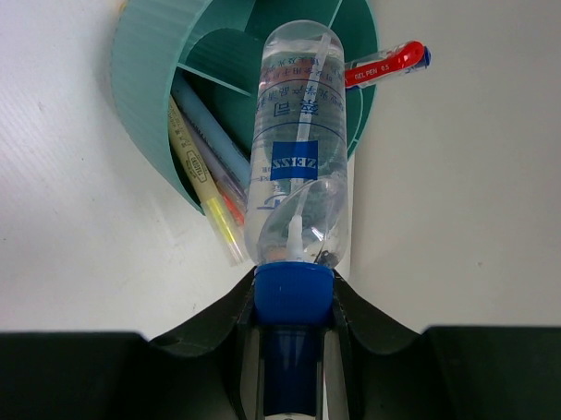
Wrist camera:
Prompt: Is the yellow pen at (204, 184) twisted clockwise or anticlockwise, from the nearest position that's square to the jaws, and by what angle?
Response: 25° anticlockwise

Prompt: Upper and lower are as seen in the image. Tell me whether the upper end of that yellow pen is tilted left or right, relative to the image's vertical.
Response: left

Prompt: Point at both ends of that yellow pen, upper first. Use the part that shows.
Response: (162, 101) and (243, 261)

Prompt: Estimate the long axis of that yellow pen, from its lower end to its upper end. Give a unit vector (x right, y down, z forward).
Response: x=-0.39, y=-0.88, z=-0.26

